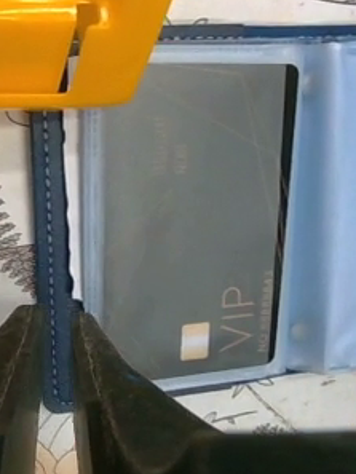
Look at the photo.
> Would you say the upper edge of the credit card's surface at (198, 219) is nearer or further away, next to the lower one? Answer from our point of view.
Nearer
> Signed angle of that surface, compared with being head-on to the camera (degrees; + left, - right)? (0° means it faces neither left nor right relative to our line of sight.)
-25
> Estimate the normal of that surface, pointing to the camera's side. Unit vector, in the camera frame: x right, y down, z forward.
x=0.39, y=0.20, z=-0.90
